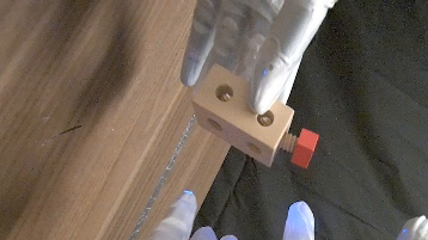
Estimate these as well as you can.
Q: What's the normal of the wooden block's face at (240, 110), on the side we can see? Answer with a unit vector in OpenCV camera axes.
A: x=-0.10, y=-0.47, z=-0.87
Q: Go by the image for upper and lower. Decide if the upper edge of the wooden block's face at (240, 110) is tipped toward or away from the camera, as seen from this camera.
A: Away from the camera.
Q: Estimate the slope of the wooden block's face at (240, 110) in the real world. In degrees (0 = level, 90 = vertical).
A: 87 degrees.
